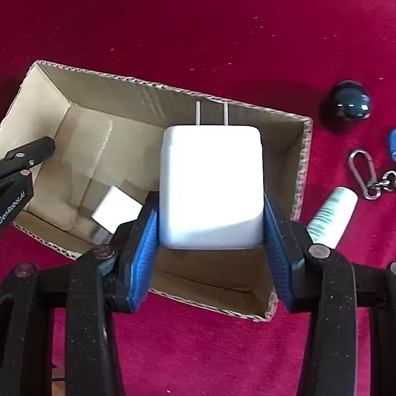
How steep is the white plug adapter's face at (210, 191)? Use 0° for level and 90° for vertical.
4°
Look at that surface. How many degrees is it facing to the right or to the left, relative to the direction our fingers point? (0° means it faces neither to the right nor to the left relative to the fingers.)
0°
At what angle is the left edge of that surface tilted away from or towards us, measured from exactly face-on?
0°
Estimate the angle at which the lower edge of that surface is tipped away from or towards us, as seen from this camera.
5° towards
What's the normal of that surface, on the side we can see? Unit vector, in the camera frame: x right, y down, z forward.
[-0.05, -0.07, -1.00]
